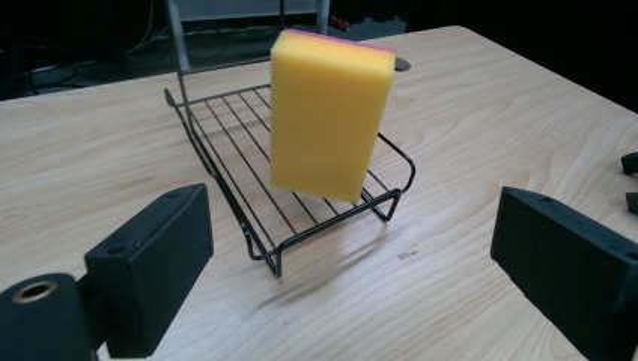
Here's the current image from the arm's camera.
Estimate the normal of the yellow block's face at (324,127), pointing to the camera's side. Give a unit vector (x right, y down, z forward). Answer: (-0.15, 0.68, -0.72)
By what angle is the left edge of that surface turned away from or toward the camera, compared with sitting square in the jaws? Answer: 9° away
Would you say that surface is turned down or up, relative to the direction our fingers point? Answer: down
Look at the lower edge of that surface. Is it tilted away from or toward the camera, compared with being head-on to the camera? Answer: away
